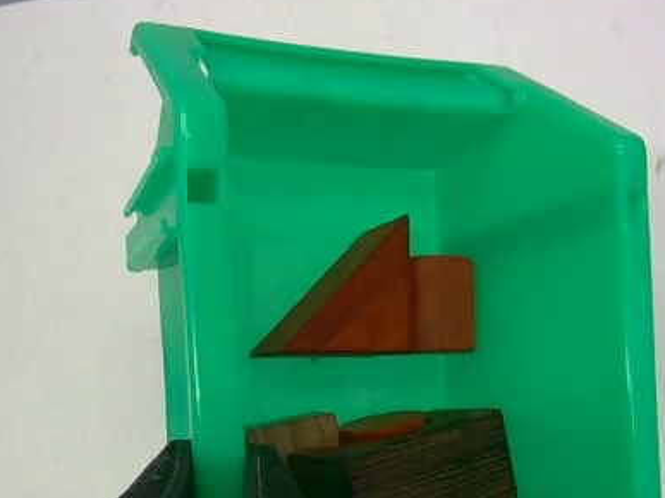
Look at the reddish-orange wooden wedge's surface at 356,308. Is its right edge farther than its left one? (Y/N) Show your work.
Normal (right, down, forward): (0.28, -0.10, -0.96)
Result: Y
